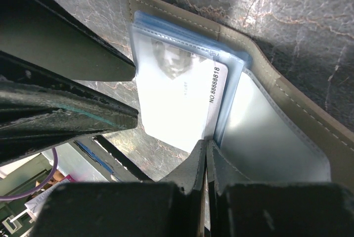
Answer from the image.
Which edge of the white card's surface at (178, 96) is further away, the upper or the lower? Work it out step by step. Normal (right, down, forward): [-0.55, 0.61, -0.57]
Result: the lower edge
